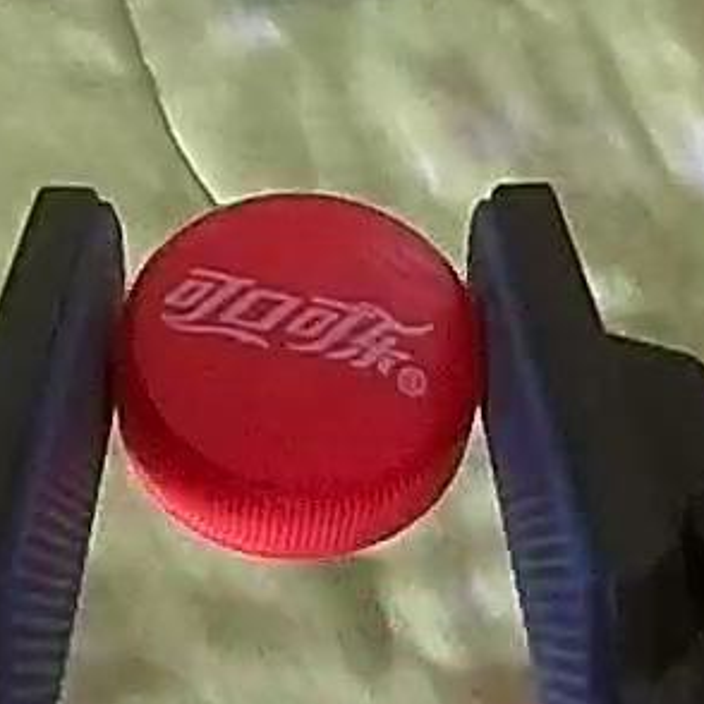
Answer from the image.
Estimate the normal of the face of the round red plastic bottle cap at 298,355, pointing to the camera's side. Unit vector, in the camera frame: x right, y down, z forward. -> [0.07, -0.50, -0.86]
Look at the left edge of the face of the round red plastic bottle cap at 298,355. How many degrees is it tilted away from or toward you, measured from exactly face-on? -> toward me by 3 degrees
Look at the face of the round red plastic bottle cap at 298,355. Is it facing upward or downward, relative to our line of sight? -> upward
